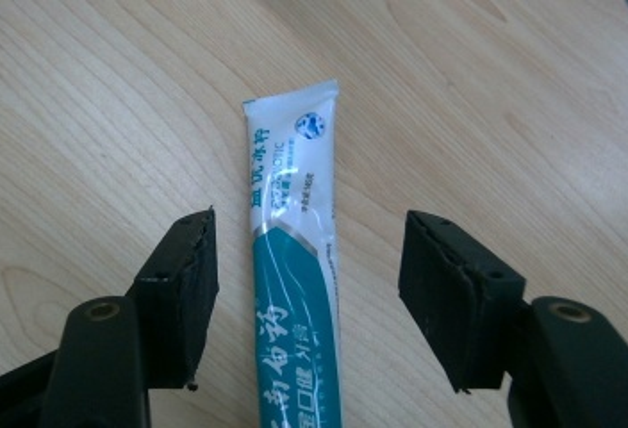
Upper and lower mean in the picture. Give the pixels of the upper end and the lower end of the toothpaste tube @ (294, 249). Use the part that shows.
(285, 83) and (303, 427)
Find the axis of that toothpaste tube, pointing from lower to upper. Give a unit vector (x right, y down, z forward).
(-0.06, -0.97, 0.24)
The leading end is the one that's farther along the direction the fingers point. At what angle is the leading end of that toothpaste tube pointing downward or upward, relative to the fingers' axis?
Up by 58°.
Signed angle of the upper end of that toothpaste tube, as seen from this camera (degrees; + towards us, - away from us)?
-11
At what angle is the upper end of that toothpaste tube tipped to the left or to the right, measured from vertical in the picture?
Left by 3°.
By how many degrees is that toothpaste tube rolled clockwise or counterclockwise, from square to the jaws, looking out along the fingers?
CCW by 3°.
